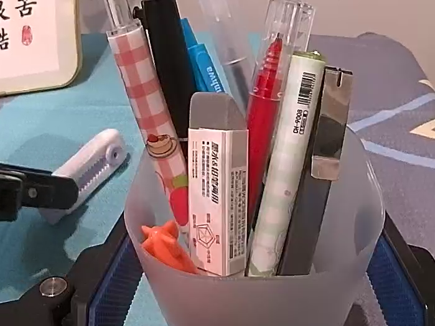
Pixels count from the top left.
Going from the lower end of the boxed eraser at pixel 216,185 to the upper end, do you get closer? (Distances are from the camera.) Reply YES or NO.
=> YES
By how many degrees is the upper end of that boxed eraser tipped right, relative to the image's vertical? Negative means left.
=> 0
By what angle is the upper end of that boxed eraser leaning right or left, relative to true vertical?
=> Right by 6 deg.
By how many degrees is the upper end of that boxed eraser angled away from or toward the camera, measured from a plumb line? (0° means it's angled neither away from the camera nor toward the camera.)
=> Away from the camera by 29 deg.
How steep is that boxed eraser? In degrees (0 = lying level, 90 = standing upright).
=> 61 deg.
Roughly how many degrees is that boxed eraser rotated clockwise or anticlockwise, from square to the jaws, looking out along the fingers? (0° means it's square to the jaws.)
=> Clockwise by 1 deg.
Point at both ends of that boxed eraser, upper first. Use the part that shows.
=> 217,92 and 217,276
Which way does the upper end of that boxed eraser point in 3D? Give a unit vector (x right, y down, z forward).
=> [0.00, -0.98, -0.18]
